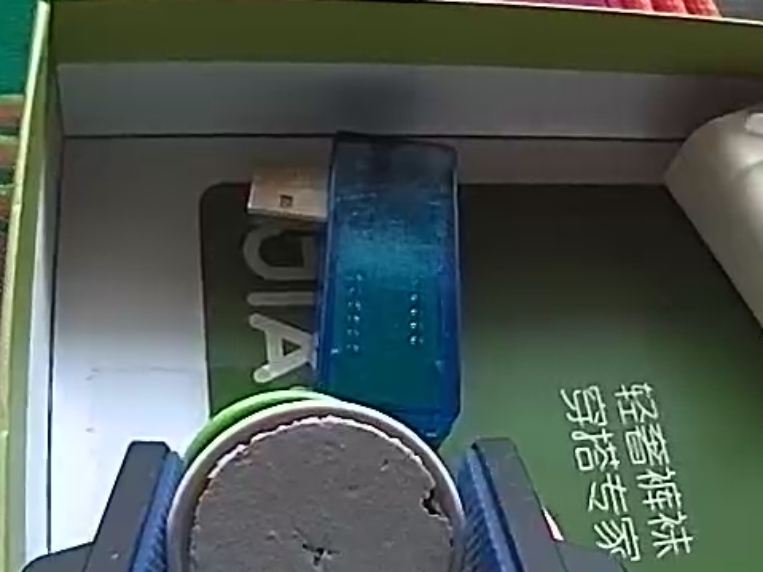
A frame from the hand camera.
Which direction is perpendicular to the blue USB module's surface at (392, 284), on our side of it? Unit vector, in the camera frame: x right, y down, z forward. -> x=0.22, y=-0.49, z=-0.85
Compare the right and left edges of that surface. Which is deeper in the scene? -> The right edge
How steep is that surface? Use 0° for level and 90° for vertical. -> 3°
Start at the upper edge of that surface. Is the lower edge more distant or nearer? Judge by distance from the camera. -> Nearer
